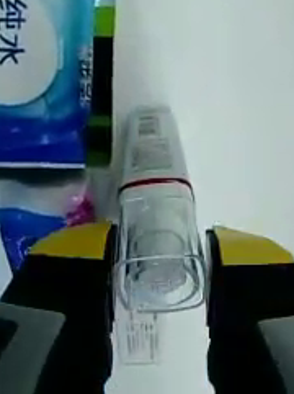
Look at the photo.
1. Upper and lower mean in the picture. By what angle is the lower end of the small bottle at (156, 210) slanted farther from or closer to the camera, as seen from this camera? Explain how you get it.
Ends: lower (162, 311); upper (150, 107)
Axis, upper to lower (right, down, forward): x=0.01, y=0.64, z=-0.77
Result: 54° closer
